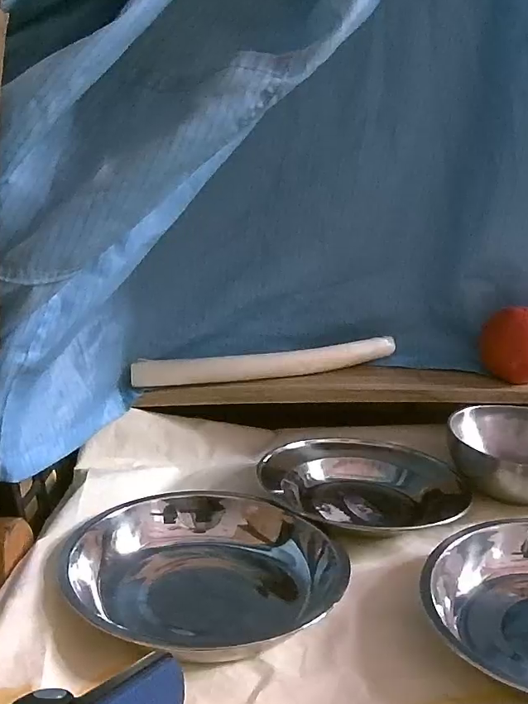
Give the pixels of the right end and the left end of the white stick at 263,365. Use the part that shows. 395,353 and 131,381
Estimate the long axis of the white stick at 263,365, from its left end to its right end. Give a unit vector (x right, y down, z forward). (0.98, -0.09, 0.19)
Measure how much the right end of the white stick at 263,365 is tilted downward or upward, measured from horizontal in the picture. Upward by 6°
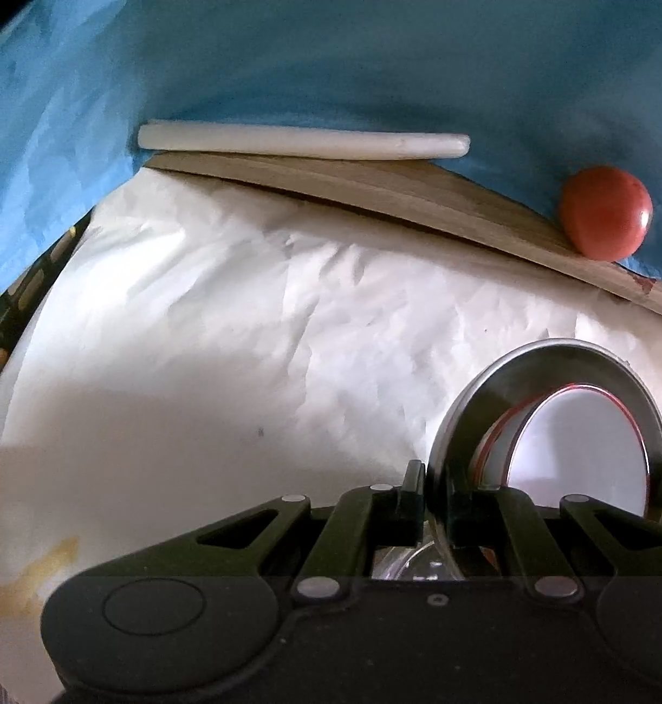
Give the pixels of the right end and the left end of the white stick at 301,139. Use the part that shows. 466,160 and 137,144
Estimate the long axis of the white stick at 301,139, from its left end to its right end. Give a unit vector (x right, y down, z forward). (0.99, -0.01, 0.12)
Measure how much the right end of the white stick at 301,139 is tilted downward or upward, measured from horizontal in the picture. Downward by 3°
